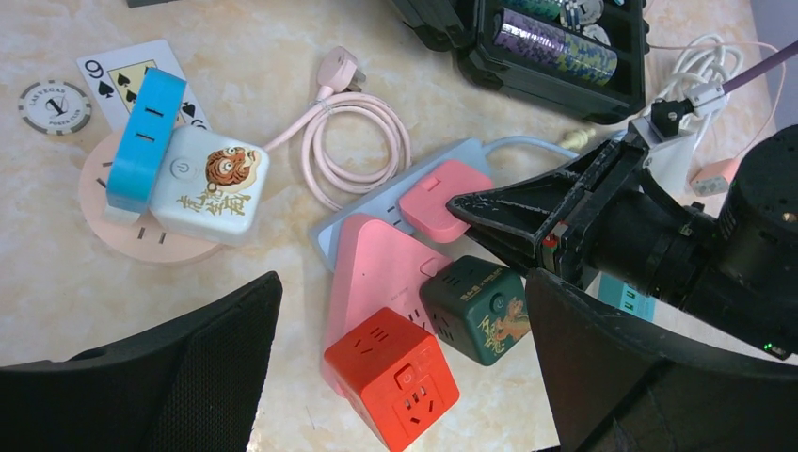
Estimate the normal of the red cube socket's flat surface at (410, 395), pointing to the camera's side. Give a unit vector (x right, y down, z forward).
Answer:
[0.48, 0.07, -0.88]
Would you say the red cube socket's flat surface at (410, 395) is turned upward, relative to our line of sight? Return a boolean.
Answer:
false
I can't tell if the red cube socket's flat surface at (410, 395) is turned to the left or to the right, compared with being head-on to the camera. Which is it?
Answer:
right
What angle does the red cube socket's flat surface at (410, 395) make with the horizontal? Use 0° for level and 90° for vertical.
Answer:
16°
